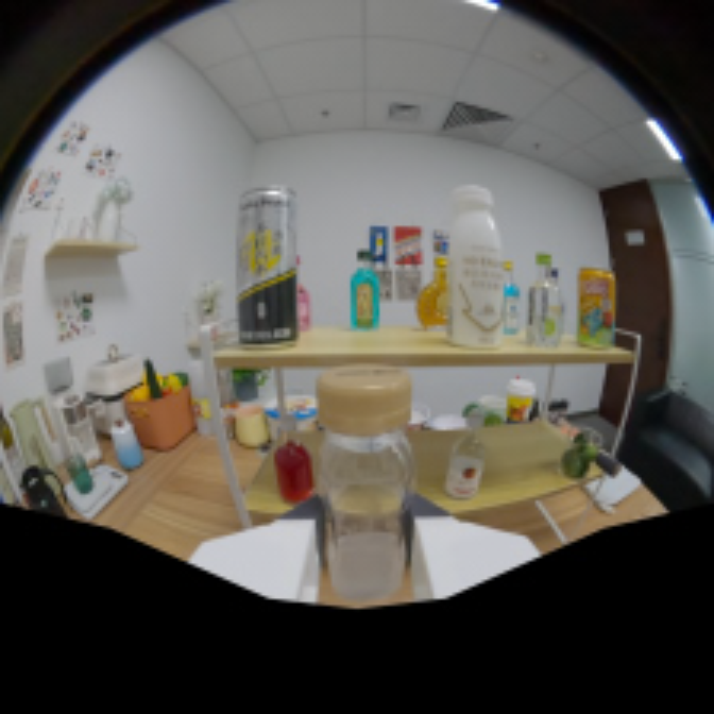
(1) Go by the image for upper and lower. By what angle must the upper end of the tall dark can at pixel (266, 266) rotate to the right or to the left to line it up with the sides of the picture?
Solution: Turn it 1 degree to the right
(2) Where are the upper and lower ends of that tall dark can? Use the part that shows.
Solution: (268, 186) and (271, 347)
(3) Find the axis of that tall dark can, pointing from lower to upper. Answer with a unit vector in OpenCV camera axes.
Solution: x=-0.02, y=-0.98, z=-0.22
